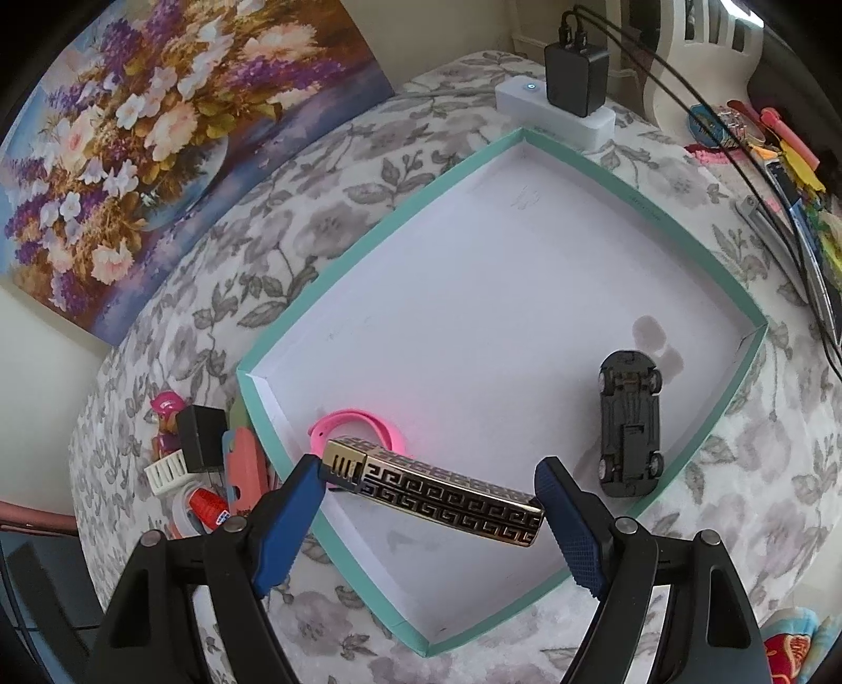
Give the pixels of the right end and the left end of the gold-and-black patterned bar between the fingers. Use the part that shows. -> column 541, row 527 and column 323, row 450
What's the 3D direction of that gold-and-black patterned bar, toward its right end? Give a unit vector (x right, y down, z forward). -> [0.93, 0.30, -0.19]
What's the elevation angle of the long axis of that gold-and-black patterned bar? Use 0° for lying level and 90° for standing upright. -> 11°
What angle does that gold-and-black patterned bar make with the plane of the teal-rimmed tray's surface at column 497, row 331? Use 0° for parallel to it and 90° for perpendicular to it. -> 10°
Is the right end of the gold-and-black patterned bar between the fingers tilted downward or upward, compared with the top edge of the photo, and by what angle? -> 19° downward
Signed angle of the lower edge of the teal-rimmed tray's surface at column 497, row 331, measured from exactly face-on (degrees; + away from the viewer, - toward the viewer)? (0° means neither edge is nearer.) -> -20
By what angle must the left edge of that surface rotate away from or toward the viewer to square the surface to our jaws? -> Turn it 16° toward the viewer
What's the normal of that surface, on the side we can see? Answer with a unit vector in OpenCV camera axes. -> [-0.28, -0.31, -0.91]
